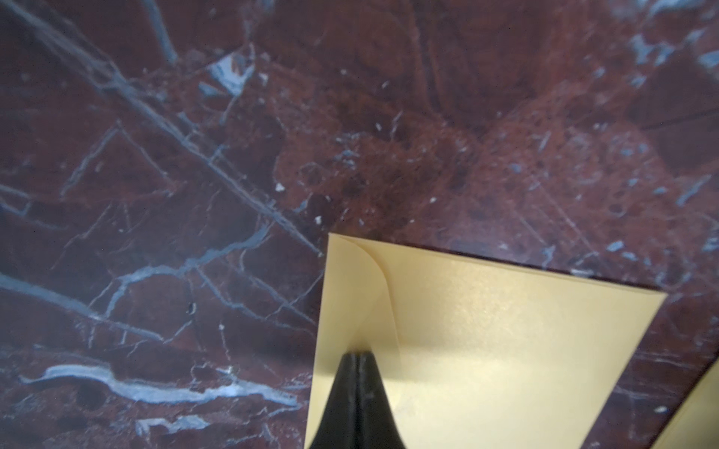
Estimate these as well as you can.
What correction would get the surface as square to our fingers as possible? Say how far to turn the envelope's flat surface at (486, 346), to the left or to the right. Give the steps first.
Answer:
Normal (right, down, forward): [-0.06, 0.28, -0.96]
Fingers: [-0.01, -0.45, 0.89]
Result: turn it 4° to the right
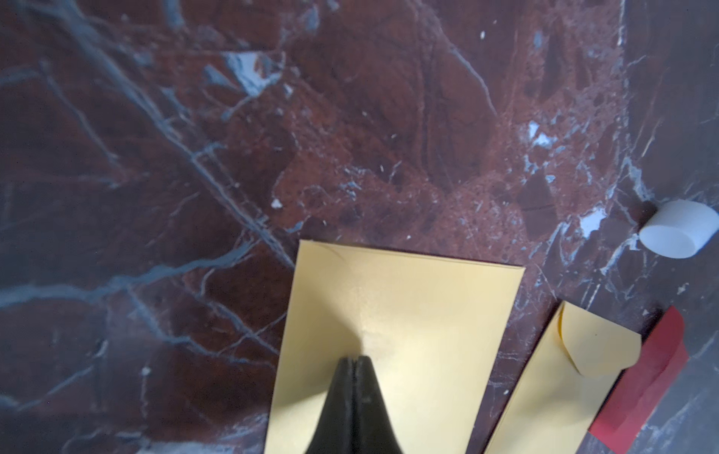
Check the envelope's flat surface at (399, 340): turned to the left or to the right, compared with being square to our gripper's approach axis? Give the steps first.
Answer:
Normal (right, down, forward): [0.38, 0.25, -0.89]
Fingers: [-0.02, -0.45, 0.89]
Result: to the right
